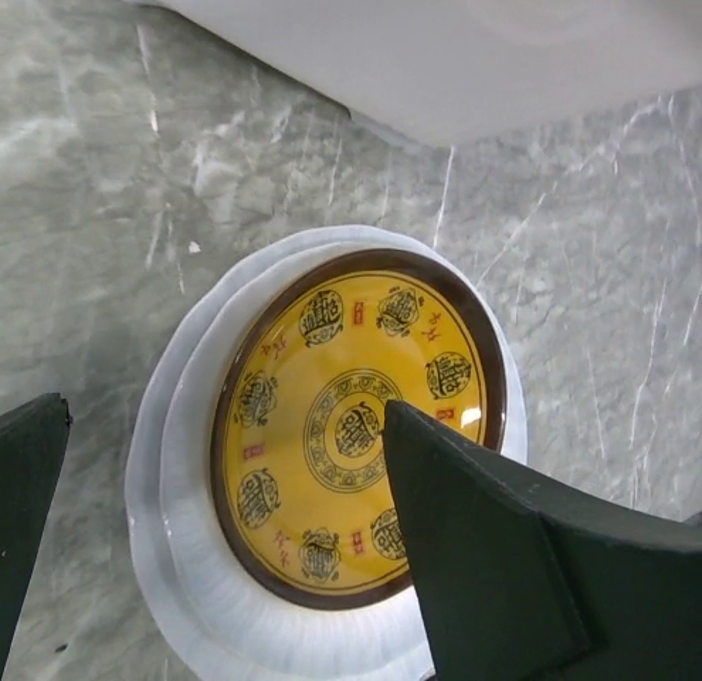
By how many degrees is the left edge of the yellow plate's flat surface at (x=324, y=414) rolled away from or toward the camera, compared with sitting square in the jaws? 27° toward the camera
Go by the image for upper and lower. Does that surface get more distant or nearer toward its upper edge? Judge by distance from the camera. nearer
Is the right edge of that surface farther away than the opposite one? yes
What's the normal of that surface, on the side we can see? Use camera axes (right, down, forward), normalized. (0.60, 0.12, -0.79)
